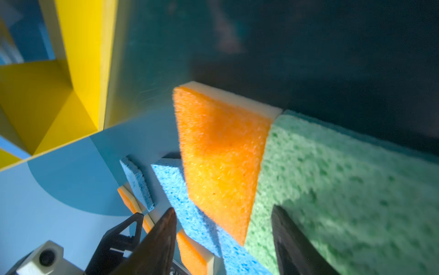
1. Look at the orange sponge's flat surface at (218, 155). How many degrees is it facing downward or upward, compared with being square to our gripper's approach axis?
1° down
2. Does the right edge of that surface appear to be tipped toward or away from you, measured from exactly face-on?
toward
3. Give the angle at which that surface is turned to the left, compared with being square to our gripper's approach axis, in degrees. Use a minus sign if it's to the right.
40
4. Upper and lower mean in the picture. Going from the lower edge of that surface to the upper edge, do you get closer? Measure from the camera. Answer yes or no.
yes
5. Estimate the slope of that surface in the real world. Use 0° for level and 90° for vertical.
3°
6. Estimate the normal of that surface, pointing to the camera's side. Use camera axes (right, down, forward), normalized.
x=-0.64, y=0.40, z=-0.66
